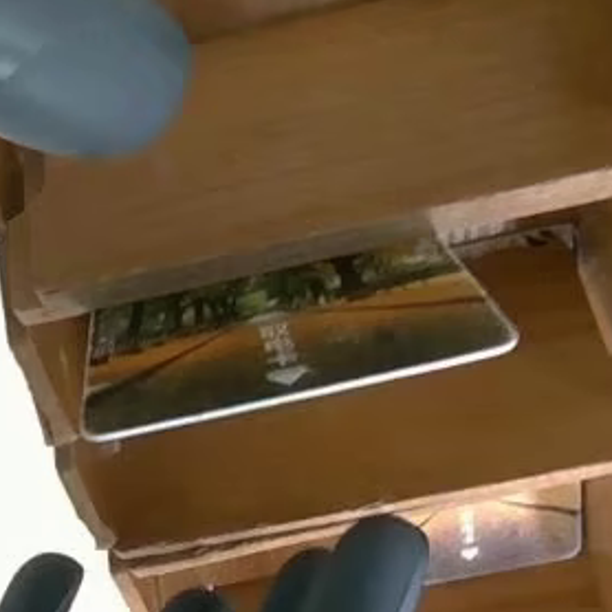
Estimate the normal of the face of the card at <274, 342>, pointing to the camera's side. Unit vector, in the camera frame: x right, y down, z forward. [-0.17, -0.88, -0.44]
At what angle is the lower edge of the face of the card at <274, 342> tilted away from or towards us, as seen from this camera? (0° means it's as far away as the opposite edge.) Towards by 62°.
